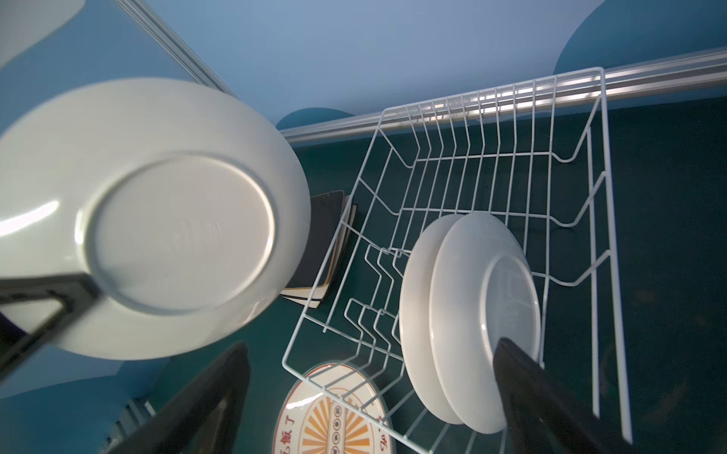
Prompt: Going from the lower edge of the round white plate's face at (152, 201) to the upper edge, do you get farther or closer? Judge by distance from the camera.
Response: Closer.

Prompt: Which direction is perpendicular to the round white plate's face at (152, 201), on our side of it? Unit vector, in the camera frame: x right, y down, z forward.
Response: x=0.52, y=0.24, z=-0.82

